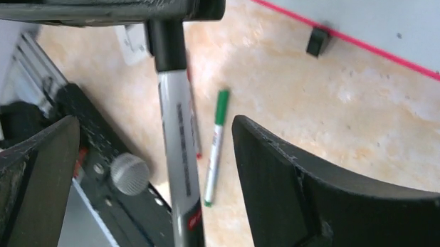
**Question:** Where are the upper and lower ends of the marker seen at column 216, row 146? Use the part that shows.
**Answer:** column 224, row 89 and column 207, row 206

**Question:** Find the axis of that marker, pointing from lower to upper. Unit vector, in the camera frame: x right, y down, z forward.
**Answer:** (0.14, -0.97, -0.17)

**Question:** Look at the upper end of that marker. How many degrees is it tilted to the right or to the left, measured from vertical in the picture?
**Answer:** Right by 8 degrees

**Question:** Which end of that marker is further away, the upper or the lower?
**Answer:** Lower

